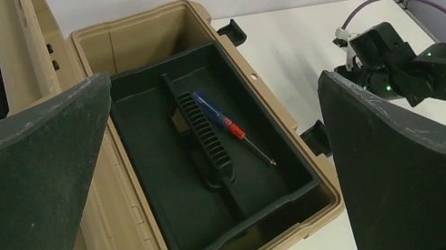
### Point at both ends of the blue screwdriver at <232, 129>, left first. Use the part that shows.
<191, 94> and <276, 165>

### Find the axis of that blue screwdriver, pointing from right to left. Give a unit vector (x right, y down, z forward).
[-0.75, -0.61, 0.25]

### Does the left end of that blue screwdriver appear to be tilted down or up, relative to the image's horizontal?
up

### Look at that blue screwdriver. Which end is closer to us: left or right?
the right end

